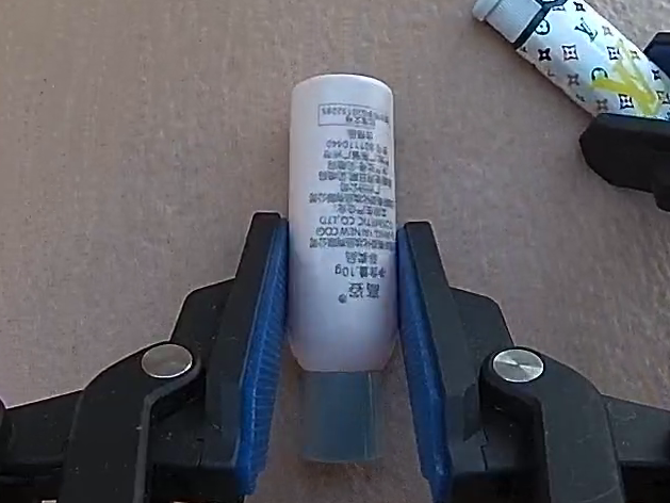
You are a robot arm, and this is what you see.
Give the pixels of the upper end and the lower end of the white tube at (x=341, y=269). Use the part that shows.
(x=334, y=73) and (x=348, y=463)
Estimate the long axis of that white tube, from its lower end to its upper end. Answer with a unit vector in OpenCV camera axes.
[-0.03, -1.00, 0.05]
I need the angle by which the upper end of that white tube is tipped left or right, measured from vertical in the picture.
left by 2°
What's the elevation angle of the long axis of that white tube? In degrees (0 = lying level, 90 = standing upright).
6°
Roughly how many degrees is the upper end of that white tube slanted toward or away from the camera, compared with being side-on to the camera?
away by 1°
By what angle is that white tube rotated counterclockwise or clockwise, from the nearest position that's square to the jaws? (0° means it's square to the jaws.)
counterclockwise by 2°
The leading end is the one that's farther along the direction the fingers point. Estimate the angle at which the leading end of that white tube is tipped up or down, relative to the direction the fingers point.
up by 56°
